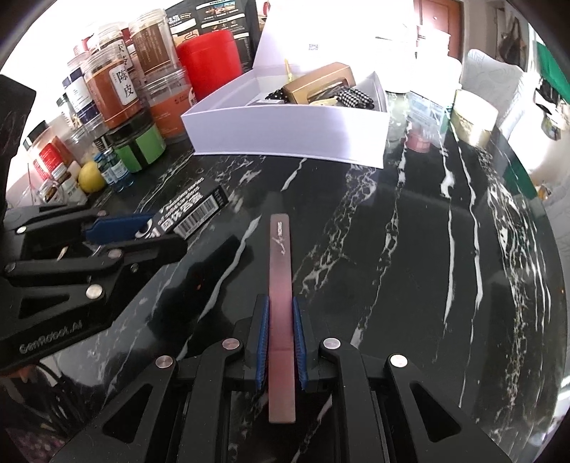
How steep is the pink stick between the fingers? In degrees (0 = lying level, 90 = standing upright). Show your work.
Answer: Ends: upper (279, 213); lower (282, 424)
Axis, lower to upper (right, down, forward): (-0.02, -0.78, 0.62)
Up: (-0.12, -0.59, -0.80)
Result: 1°.
